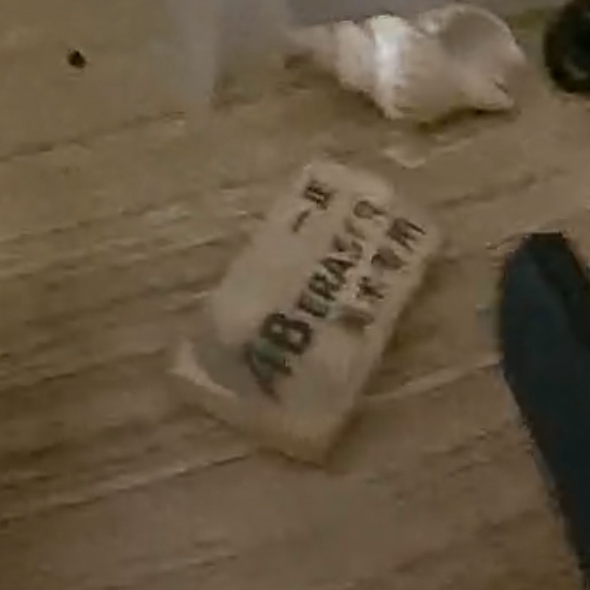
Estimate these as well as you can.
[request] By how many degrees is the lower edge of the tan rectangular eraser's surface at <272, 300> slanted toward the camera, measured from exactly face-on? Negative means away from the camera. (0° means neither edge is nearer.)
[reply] 25
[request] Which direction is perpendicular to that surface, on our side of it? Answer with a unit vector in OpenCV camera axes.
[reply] [0.10, -0.42, -0.90]
